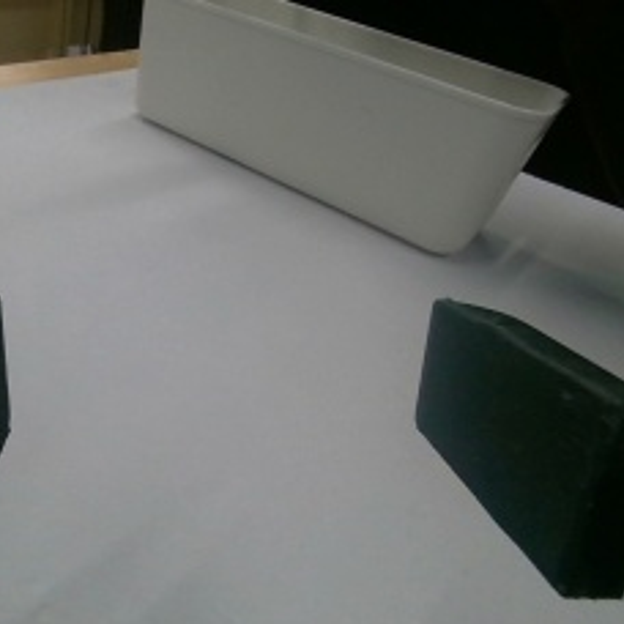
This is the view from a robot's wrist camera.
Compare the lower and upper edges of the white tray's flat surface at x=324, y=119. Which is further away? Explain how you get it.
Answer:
Normal (right, down, forward): x=-0.43, y=0.41, z=-0.80
Result: the lower edge
